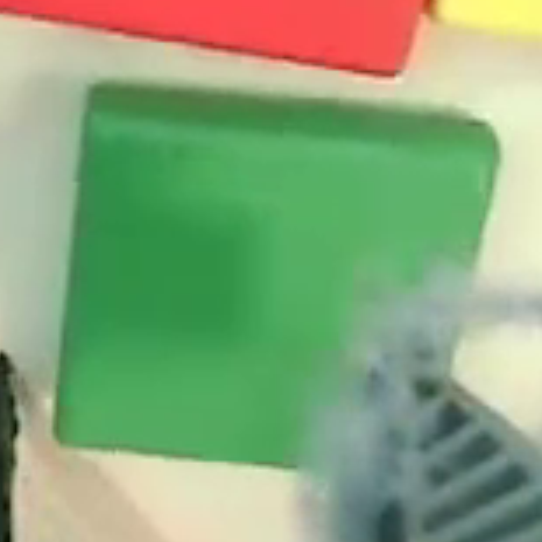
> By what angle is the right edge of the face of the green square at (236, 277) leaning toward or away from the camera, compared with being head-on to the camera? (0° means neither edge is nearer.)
1 degree away
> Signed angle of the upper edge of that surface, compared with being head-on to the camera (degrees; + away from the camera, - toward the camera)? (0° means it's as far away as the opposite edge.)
-30
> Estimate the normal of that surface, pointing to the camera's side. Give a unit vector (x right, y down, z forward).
(0.03, 0.50, -0.86)
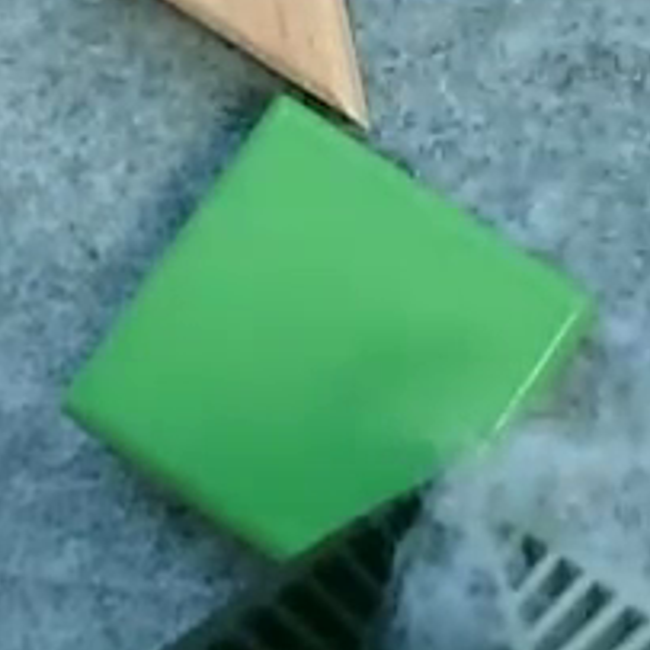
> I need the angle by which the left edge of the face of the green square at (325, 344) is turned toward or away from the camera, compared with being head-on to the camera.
11 degrees away
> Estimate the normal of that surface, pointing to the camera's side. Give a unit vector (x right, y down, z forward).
(-0.18, -0.09, -0.98)
